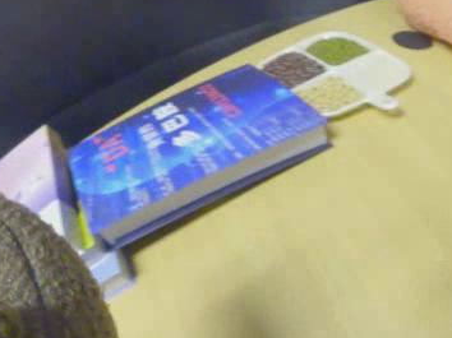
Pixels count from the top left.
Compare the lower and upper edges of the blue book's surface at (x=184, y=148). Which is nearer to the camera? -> Lower.
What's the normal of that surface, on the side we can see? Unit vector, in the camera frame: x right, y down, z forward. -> [-0.28, -0.68, -0.68]
